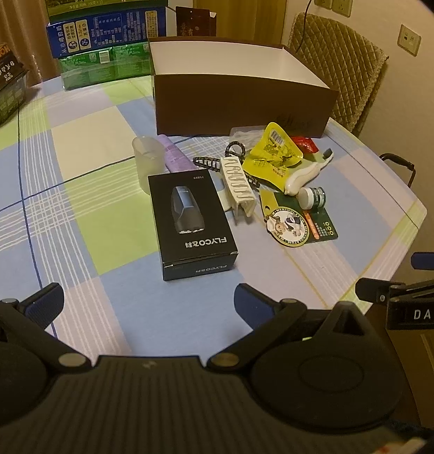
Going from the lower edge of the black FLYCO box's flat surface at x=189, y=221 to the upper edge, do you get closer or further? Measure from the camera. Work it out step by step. Normal (right, down, forward): [0.14, -0.58, -0.80]
Result: further
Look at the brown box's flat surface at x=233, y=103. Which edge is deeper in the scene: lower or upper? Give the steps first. Normal (right, down, forward): [0.18, 0.84, -0.51]
Result: lower
